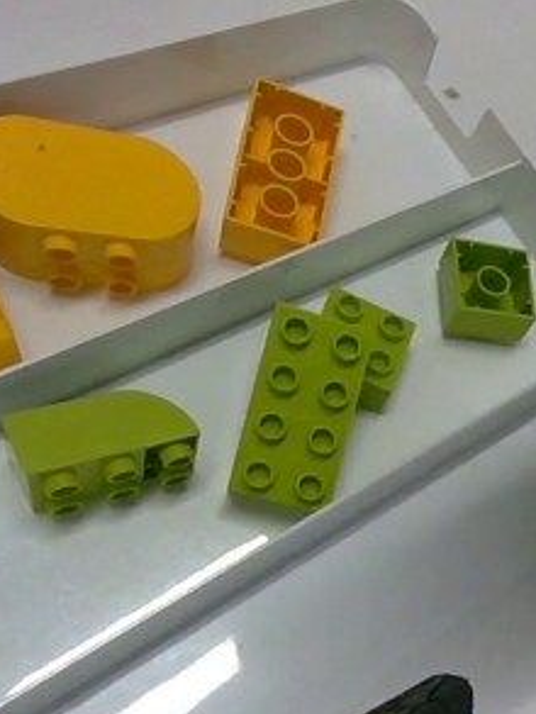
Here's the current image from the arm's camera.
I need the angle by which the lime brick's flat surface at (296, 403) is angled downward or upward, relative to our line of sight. 6 degrees up
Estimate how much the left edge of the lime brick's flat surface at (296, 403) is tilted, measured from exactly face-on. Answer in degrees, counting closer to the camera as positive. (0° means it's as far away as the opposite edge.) 3
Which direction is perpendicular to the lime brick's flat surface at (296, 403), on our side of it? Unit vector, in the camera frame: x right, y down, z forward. [0.03, -0.14, -0.99]
